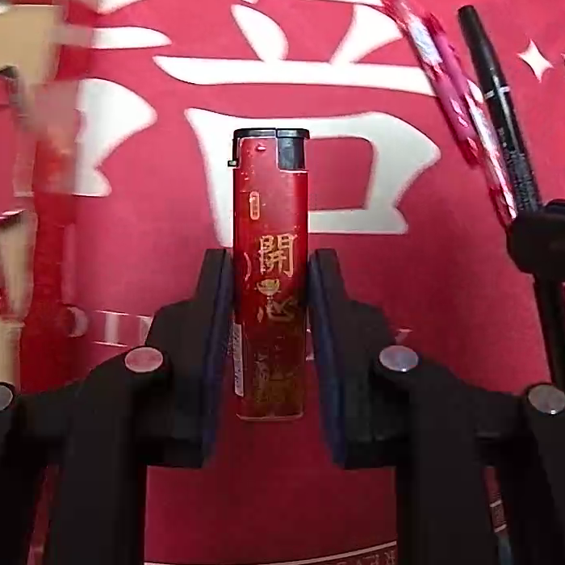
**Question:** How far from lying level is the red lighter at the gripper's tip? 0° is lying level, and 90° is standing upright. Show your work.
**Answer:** Ends: upper [266, 128]; lower [275, 422]
Axis, lower to upper (right, down, forward): (-0.03, -0.98, -0.20)
Up: (0.19, 0.02, -0.98)
Result: 10 deg

